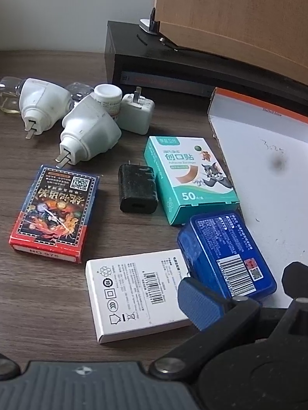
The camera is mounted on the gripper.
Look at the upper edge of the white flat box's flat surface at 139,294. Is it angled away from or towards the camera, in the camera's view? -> away
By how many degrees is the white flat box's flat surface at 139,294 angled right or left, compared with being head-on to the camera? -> 14° right
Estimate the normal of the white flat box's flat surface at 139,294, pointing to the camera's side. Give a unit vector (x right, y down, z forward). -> x=0.25, y=-0.64, z=-0.73
